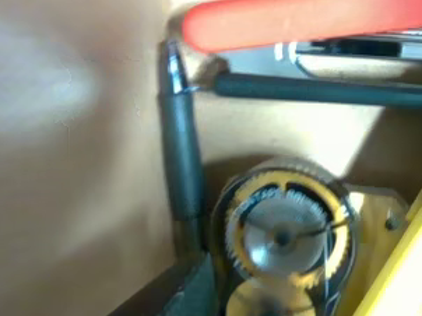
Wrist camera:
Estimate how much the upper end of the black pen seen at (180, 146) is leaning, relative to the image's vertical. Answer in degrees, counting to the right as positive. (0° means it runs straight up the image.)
-6
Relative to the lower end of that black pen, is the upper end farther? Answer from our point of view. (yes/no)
No
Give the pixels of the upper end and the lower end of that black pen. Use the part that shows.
(170, 39) and (191, 254)
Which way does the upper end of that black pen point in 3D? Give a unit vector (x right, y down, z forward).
x=-0.09, y=-0.97, z=-0.21
